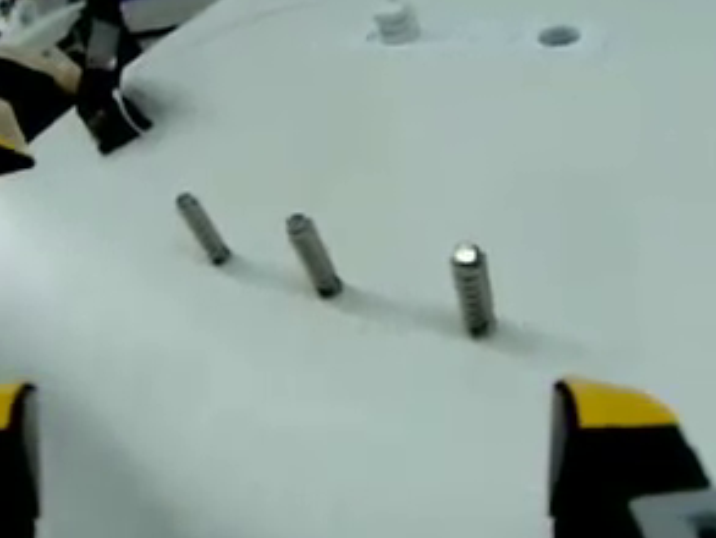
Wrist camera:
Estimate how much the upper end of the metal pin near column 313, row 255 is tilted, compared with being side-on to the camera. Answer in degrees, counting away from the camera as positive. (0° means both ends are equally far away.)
-41

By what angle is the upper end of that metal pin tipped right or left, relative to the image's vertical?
27° left

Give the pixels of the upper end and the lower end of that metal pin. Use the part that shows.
column 293, row 214 and column 333, row 295

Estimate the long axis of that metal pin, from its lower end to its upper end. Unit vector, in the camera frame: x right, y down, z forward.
(-0.29, -0.66, -0.70)

